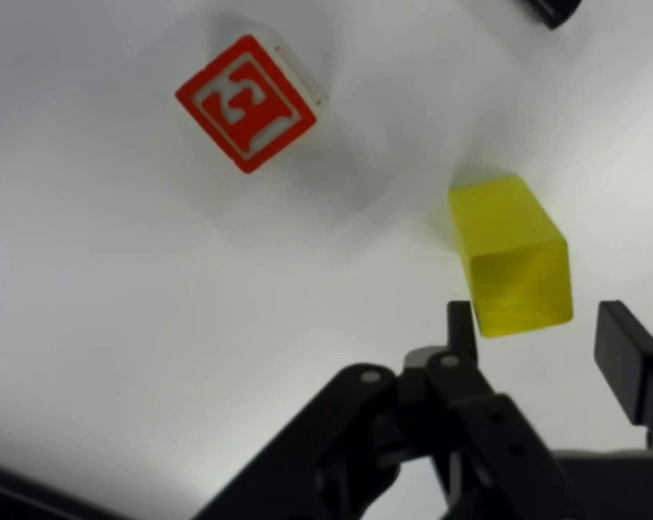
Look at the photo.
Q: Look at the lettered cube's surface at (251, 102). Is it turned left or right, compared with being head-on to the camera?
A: Left
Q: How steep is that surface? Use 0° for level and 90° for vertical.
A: 2 degrees
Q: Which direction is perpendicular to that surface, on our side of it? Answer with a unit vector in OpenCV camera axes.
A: (-0.11, 0.43, -0.89)
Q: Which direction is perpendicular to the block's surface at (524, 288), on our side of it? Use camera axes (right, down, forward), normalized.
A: (-0.14, 0.40, -0.91)
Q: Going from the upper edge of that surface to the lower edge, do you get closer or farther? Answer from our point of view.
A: Farther
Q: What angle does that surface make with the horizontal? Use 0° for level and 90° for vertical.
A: 5 degrees
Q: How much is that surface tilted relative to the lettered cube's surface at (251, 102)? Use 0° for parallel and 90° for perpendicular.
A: 3 degrees
